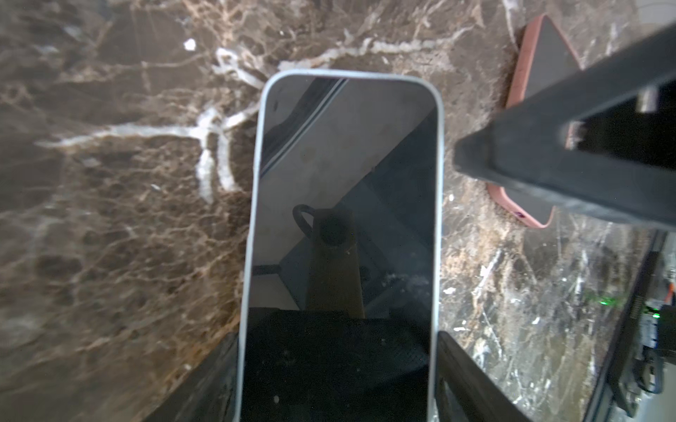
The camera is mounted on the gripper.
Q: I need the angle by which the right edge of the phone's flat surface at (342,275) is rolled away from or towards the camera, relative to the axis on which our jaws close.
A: 0 degrees
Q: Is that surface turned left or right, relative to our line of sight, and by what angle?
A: right by 2 degrees
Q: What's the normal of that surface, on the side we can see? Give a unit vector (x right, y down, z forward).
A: (0.02, -0.05, -1.00)
